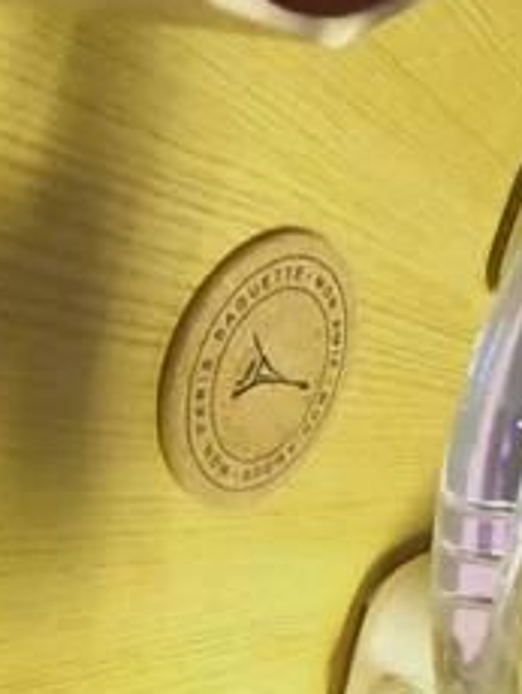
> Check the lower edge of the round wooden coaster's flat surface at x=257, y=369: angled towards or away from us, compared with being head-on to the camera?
Away from us.
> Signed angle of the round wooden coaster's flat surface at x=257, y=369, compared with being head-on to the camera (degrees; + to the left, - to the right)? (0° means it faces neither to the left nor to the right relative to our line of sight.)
-55
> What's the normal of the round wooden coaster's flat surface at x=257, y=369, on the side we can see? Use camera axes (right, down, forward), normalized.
[0.79, 0.23, -0.56]
